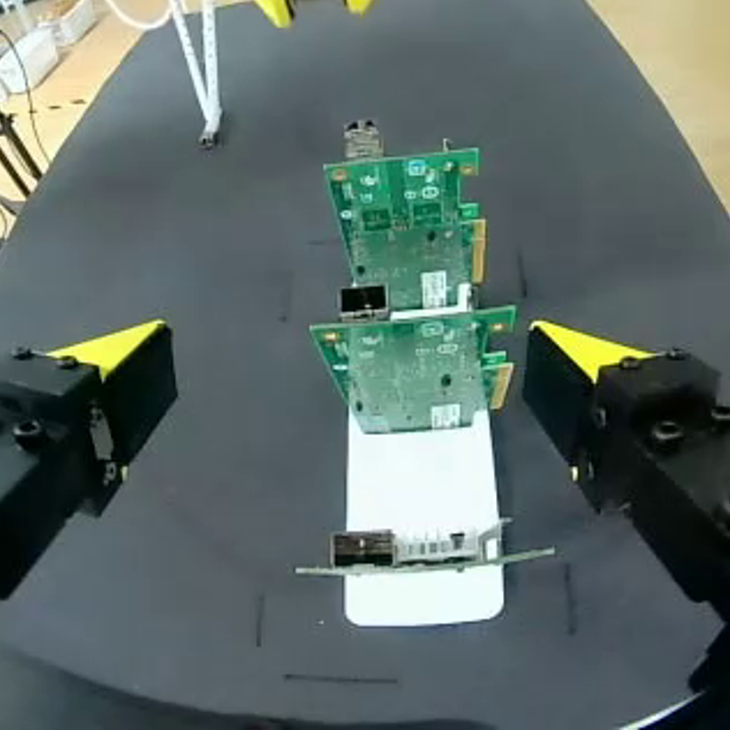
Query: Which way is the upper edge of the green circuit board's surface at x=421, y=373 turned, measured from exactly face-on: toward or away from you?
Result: Toward
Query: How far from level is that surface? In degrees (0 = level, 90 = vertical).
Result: 89 deg
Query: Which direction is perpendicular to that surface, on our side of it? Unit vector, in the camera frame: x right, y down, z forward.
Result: (0.00, 0.91, -0.42)
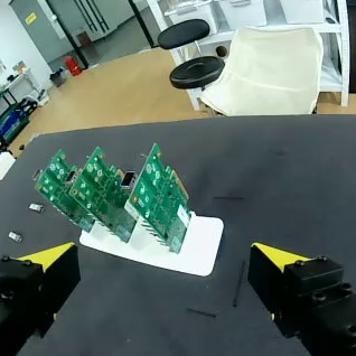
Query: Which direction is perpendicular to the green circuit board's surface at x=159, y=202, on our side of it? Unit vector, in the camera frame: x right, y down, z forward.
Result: (0.88, 0.08, -0.46)
